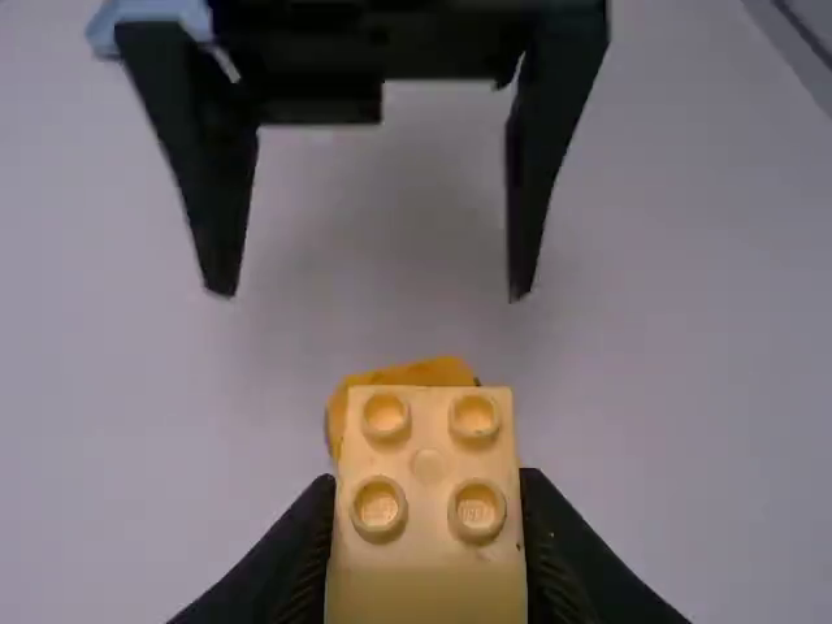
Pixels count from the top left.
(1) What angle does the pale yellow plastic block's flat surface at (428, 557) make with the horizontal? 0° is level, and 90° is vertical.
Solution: 6°
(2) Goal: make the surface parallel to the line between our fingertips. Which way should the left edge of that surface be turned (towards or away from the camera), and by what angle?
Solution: turn it 1° towards the camera
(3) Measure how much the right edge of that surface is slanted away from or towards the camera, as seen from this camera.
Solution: 1° towards
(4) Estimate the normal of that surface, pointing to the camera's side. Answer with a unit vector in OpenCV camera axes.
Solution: [-0.04, -0.51, -0.86]
